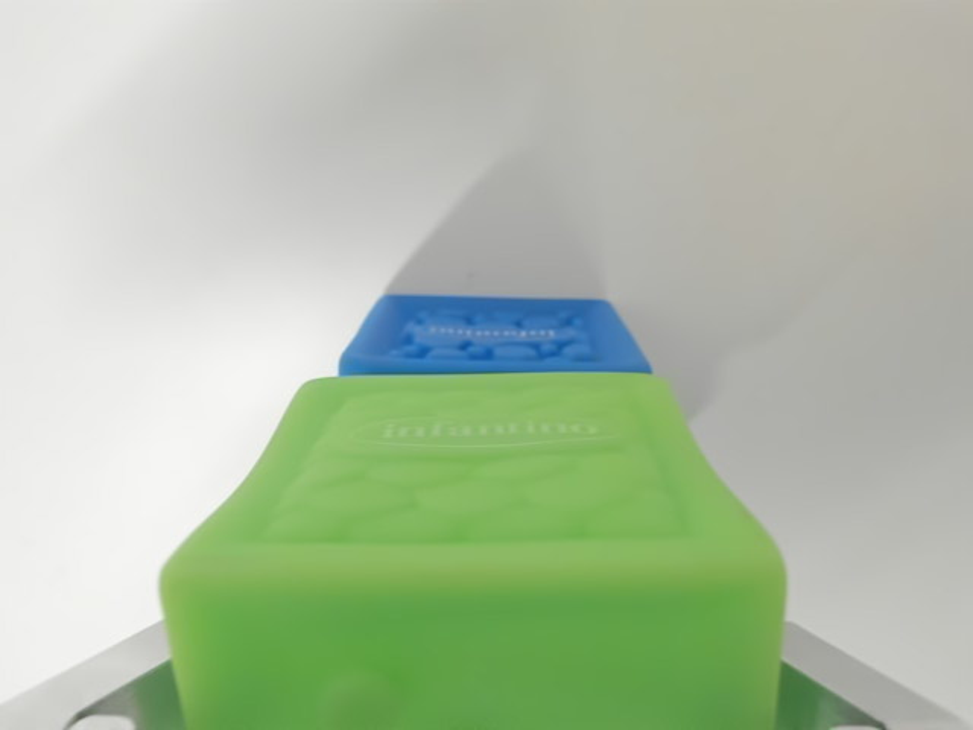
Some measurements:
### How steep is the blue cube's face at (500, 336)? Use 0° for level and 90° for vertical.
89 degrees

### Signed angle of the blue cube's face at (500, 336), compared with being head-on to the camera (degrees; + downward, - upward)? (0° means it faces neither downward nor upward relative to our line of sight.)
-74

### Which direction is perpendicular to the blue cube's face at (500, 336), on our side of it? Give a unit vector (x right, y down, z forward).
x=0.02, y=-0.95, z=-0.31

